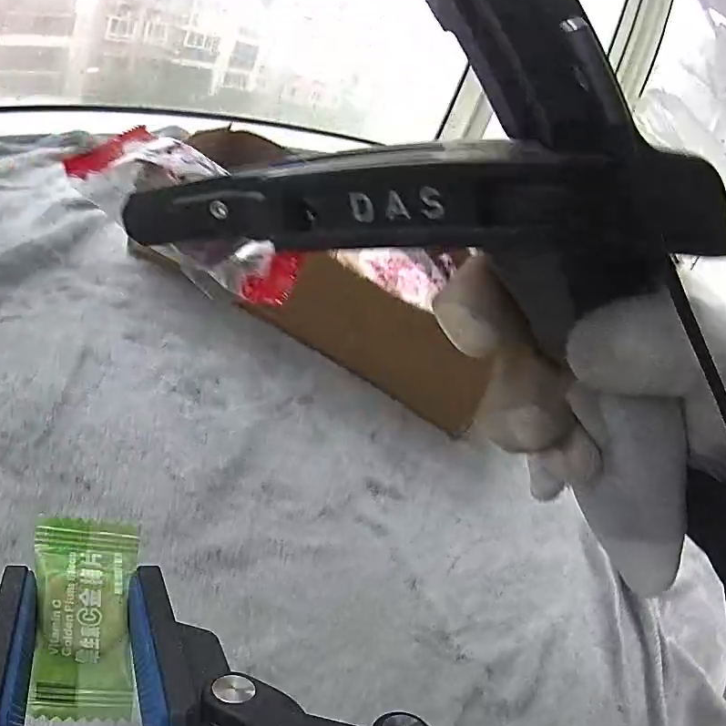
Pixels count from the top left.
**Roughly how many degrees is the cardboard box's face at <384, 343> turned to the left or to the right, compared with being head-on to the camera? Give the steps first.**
Normal (right, down, forward): x=-0.20, y=0.56, z=-0.80
Result: 11 degrees left

